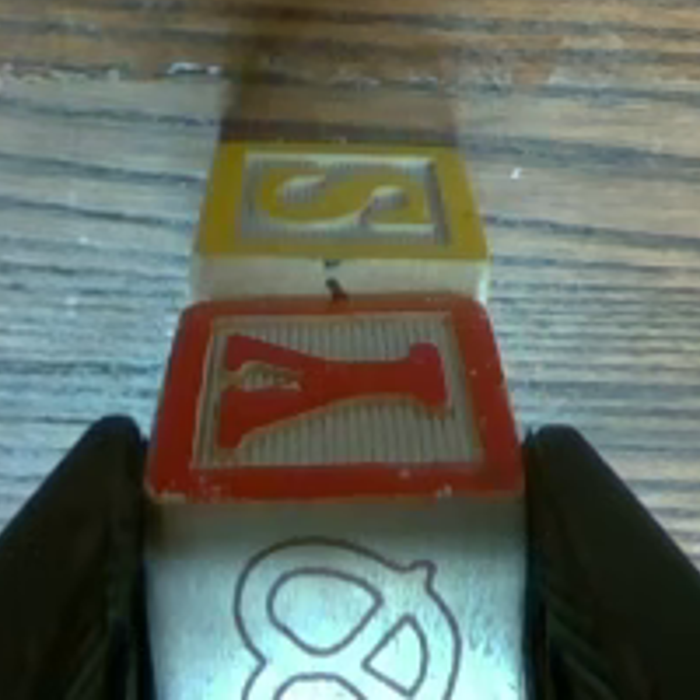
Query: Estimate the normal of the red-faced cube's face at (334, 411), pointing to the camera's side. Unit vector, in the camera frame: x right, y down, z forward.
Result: x=0.01, y=-0.83, z=-0.56
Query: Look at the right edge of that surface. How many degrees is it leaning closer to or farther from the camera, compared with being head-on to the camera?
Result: 1 degree farther
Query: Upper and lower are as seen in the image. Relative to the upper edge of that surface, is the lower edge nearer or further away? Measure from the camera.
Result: nearer
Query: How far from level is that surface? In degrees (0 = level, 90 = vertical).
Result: 88 degrees
